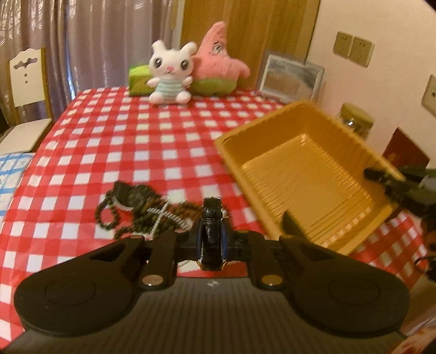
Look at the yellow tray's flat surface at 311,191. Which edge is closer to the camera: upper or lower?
the lower edge
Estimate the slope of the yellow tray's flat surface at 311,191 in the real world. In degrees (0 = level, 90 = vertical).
23°
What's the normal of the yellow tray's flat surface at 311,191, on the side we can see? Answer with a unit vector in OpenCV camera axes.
x=-0.22, y=-0.63, z=-0.75
